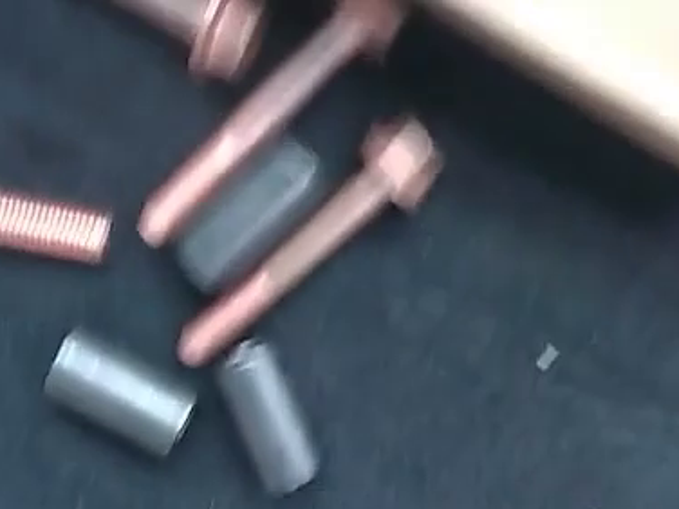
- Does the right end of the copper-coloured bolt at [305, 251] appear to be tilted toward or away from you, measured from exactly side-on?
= Toward.
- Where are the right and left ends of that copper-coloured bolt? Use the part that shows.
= [431, 138] and [182, 360]
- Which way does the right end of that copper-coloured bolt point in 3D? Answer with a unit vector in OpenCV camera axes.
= (0.75, -0.65, -0.13)
